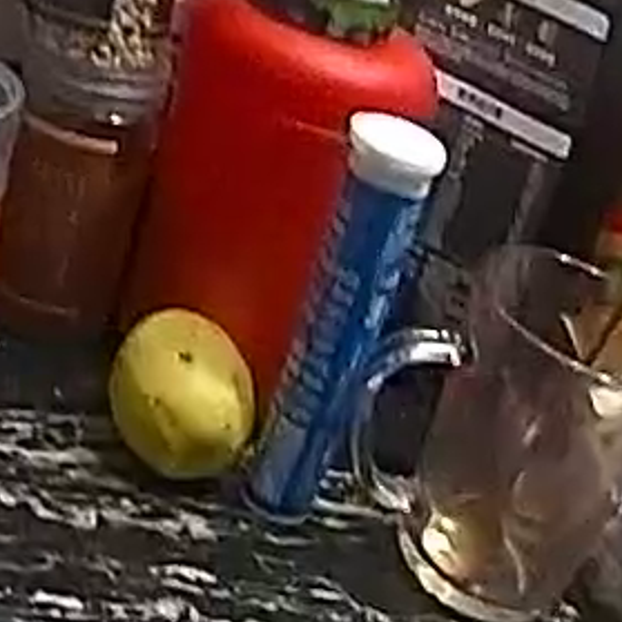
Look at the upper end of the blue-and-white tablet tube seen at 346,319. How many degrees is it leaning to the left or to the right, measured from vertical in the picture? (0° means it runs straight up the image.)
18 degrees to the right
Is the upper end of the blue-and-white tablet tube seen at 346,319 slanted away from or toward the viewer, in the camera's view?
Toward the viewer
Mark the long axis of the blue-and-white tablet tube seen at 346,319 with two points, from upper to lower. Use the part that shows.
403,117 and 276,518
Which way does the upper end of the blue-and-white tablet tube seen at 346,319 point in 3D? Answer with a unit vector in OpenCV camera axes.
[0.29, -0.86, -0.43]
